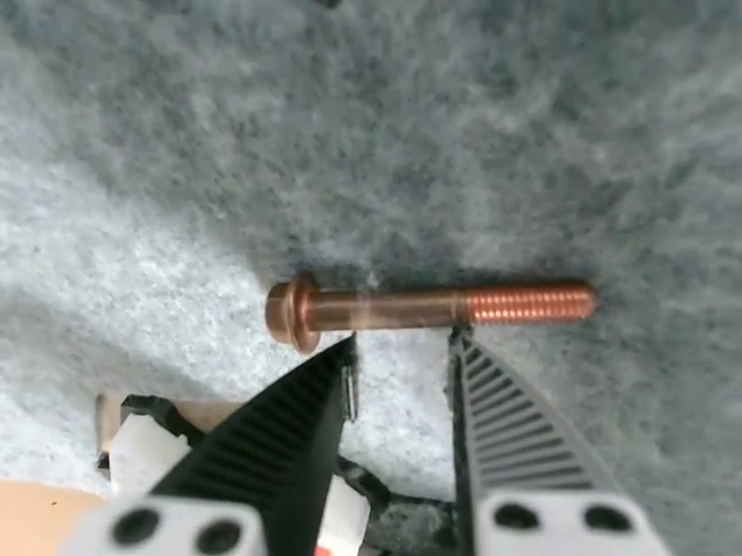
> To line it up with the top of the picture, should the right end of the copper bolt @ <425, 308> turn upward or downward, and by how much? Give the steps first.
Ends: right <596, 298>; left <265, 317>
Result: Turn it 3° down.
